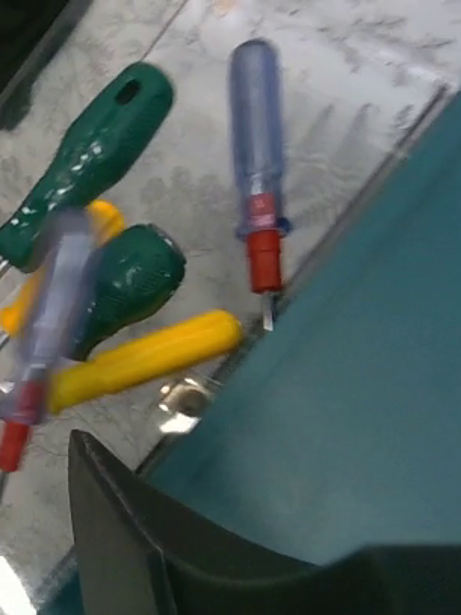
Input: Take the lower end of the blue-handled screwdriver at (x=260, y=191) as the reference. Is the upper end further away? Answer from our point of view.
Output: Yes
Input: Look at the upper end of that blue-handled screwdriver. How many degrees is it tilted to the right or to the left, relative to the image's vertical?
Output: 3 deg left
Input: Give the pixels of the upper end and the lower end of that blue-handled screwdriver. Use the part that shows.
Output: (x=252, y=39) and (x=268, y=328)
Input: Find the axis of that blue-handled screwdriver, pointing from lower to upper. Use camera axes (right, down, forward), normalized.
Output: [-0.06, -0.98, 0.19]
